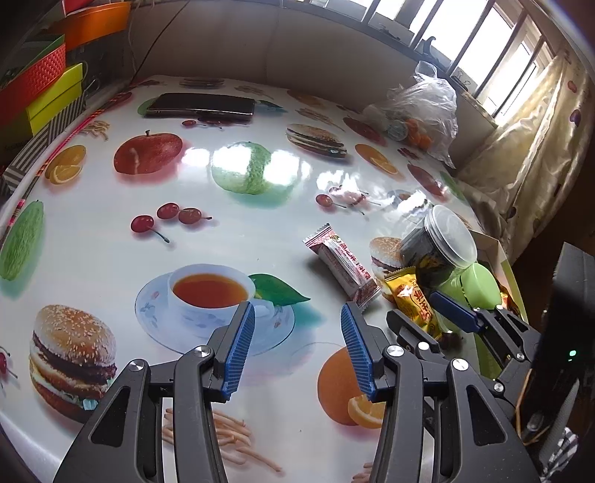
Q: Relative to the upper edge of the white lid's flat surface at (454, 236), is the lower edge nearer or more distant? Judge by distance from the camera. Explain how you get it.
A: Normal (right, down, forward): [0.29, -0.54, -0.79]
Result: nearer
